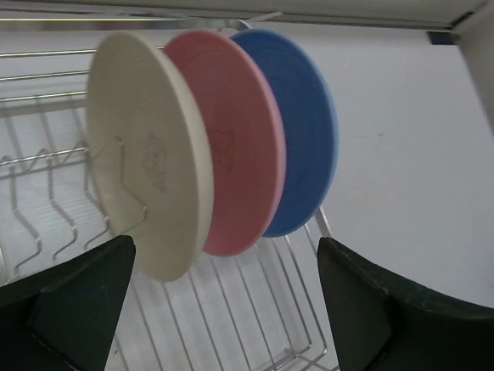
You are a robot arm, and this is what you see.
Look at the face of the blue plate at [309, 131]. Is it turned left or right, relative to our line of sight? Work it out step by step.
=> Normal (right, down, forward): (-0.84, 0.16, -0.53)
Result: left
